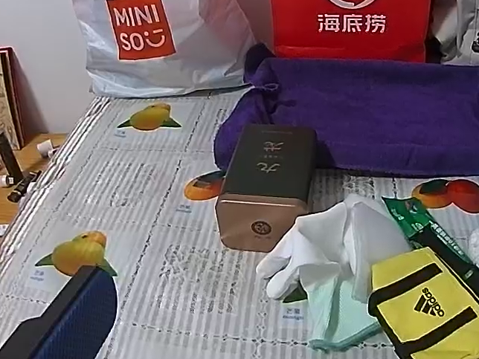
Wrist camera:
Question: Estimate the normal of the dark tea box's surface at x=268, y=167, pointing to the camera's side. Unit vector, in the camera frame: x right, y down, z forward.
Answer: [-0.09, -0.75, -0.65]

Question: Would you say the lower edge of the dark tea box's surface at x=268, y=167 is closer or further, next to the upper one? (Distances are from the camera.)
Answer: Closer

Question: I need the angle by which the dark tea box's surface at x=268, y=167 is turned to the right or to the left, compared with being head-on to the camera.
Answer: Left by 5 deg

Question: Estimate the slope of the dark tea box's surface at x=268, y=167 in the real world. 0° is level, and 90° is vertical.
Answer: 0 deg

